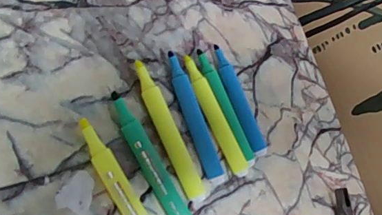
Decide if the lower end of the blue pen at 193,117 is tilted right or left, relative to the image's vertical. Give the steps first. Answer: Ends: lower 218,183; upper 170,51
Result: Right.
